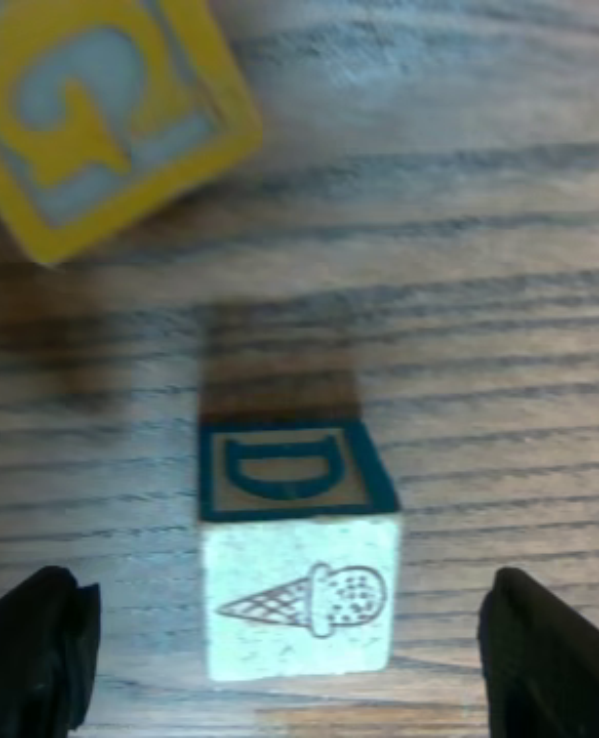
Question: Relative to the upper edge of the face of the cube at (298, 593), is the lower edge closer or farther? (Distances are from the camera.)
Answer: farther

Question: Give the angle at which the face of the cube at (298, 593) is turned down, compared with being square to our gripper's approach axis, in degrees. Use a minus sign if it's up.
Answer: -3

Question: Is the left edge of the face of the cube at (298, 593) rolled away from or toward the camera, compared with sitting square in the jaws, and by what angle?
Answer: toward by 4°

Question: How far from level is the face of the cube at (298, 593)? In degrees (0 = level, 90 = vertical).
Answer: 1°

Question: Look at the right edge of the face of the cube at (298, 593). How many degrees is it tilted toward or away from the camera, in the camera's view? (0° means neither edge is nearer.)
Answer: away by 8°

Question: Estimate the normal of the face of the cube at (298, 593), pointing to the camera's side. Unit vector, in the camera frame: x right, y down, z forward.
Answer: [0.11, 0.39, -0.91]

